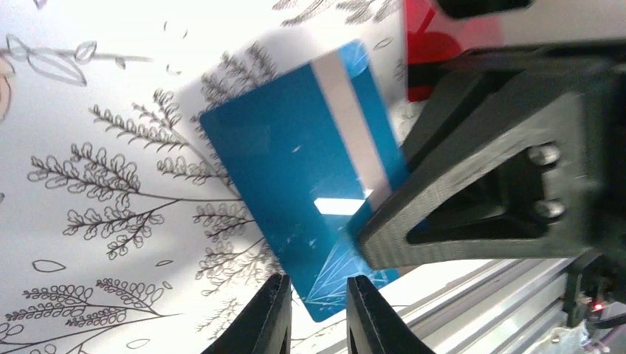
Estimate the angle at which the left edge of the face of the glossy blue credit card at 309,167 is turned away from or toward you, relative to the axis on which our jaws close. toward by 14°
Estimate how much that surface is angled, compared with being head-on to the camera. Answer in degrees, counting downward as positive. 13
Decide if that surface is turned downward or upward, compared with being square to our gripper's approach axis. up
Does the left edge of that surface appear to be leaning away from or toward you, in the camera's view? toward
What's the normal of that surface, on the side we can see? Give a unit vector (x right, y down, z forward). (0.23, 0.25, -0.94)
